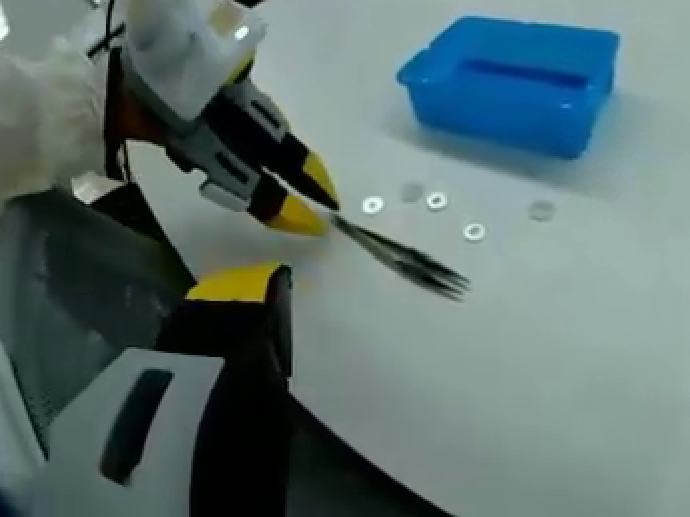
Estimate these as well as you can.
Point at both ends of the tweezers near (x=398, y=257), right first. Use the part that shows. (x=468, y=292) and (x=331, y=218)
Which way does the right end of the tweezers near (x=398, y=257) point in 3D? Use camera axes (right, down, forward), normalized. (0.66, 0.42, -0.63)
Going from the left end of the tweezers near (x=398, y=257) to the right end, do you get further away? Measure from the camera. no
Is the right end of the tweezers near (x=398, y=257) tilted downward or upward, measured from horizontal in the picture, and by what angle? 28 degrees down
